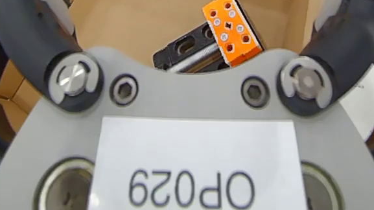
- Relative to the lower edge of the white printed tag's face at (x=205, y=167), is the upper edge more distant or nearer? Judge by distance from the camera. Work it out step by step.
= Normal (right, down, forward): [0.02, -0.31, -0.95]
Result: more distant
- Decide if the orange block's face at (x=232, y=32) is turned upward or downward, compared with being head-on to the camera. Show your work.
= Normal (right, down, forward): [-0.38, -0.21, -0.90]
Result: up
